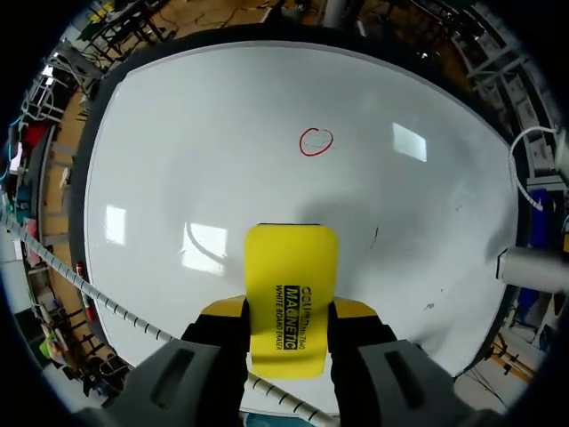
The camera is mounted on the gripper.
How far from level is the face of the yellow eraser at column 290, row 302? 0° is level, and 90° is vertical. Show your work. Normal (right, down, forward): (-0.02, -0.06, -1.00)
Up: (-0.03, 0.01, -1.00)
Result: 4°
